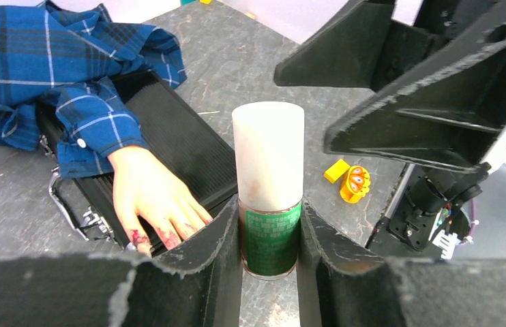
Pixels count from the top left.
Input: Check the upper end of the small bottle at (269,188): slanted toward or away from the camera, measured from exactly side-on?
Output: toward the camera
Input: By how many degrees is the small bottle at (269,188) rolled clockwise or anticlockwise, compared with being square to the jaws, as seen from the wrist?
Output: 1 degree clockwise
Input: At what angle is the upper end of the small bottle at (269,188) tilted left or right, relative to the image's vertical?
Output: 0 degrees
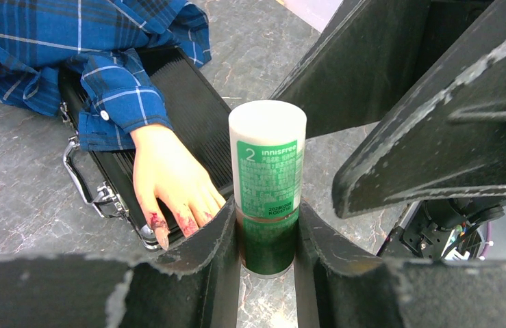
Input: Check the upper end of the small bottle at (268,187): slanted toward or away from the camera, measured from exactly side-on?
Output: toward the camera
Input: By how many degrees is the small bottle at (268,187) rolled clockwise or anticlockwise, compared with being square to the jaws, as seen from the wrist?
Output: 1 degree clockwise
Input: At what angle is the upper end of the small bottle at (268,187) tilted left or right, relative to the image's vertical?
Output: 0 degrees
